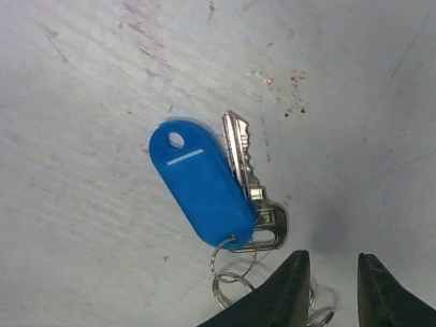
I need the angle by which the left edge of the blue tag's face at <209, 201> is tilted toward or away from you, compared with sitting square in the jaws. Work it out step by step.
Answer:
Normal (right, down, forward): (-0.23, 0.39, -0.89)
Line between the fingertips: (0.96, -0.01, -0.27)
Result: 1° toward
